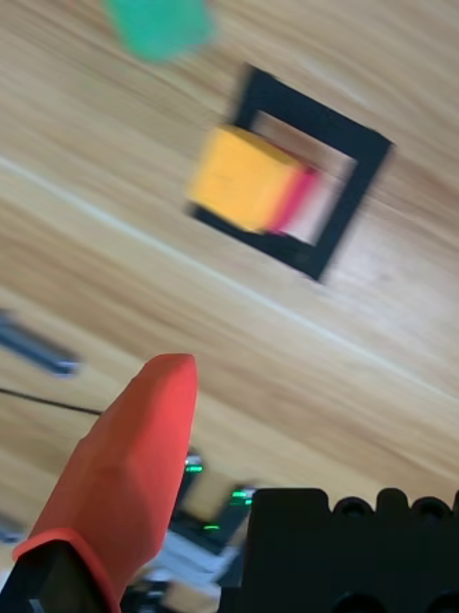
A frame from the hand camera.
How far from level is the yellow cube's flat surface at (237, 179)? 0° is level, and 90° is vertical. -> 1°.
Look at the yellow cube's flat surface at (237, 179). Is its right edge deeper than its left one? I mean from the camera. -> No.
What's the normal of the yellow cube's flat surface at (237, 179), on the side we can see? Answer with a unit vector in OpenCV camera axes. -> x=-0.31, y=0.28, z=-0.91
